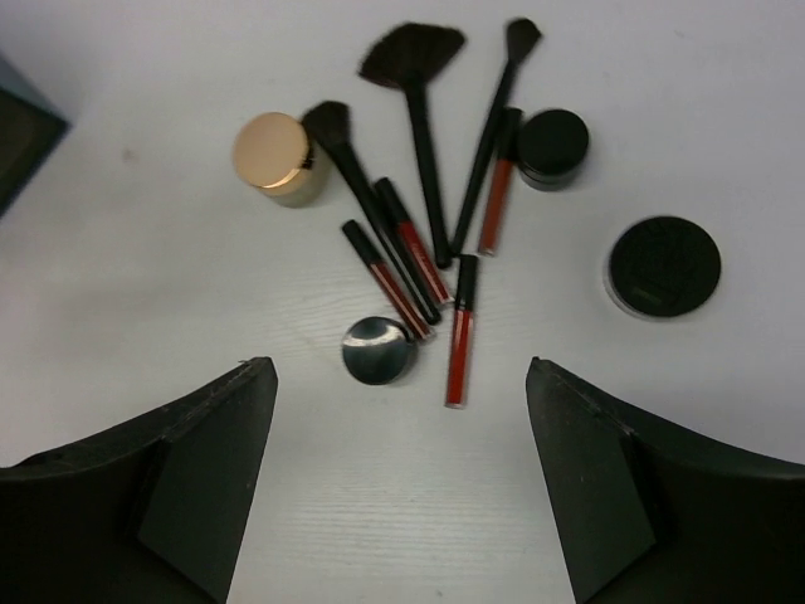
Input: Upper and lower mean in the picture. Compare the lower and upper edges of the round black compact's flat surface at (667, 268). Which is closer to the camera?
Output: lower
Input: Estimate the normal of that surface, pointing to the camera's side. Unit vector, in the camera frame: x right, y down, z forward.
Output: [-0.20, -0.12, -0.97]
